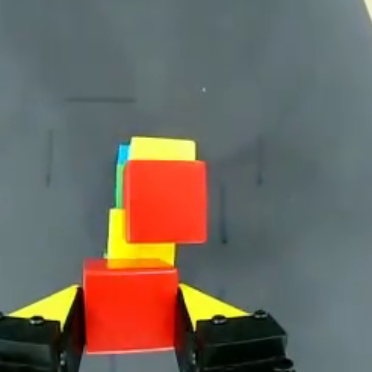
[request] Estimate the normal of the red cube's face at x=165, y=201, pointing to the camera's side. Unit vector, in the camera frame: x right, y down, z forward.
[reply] [0.24, -0.08, -0.97]
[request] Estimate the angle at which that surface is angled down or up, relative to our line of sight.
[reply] 2 degrees up.
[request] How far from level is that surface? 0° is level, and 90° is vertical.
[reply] 1 degree.
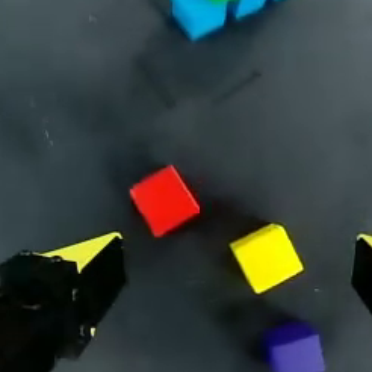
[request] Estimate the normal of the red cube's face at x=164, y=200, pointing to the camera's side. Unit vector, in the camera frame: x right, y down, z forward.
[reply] [-0.03, -0.13, -0.99]
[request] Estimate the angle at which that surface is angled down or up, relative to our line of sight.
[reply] 5 degrees up.
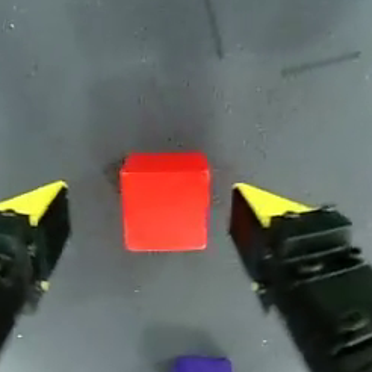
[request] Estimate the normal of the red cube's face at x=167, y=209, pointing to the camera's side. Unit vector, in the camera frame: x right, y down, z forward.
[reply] [-0.01, 0.31, -0.95]
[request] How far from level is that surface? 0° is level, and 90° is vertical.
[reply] 4 degrees.
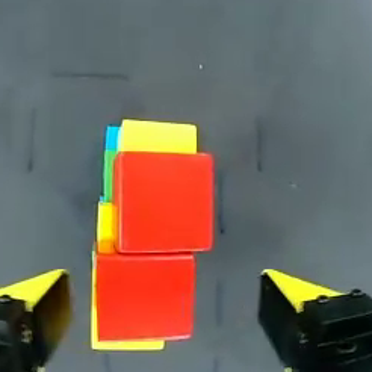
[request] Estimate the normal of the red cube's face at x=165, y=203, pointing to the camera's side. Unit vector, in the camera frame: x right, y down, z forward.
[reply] [0.28, -0.01, -0.96]
